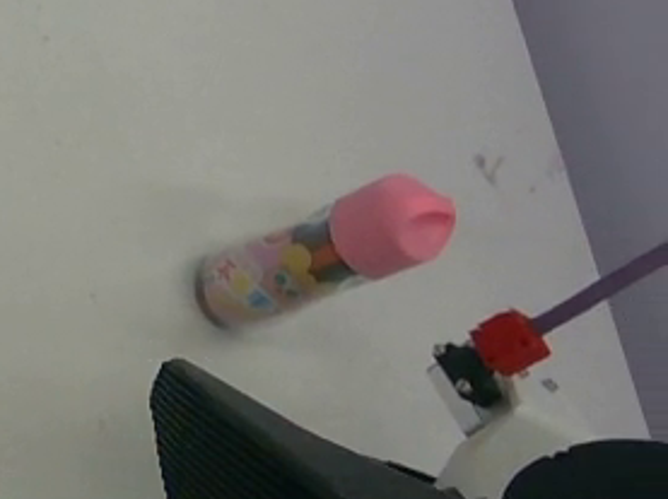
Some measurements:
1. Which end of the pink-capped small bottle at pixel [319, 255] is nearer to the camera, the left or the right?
right
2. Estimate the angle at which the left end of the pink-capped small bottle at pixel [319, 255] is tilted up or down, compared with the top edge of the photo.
down by 21 degrees
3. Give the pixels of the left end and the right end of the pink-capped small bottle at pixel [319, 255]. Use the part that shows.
[197, 302] and [452, 203]
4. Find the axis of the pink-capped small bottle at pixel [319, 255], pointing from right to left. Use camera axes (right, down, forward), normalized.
x=-0.75, y=0.32, z=0.58
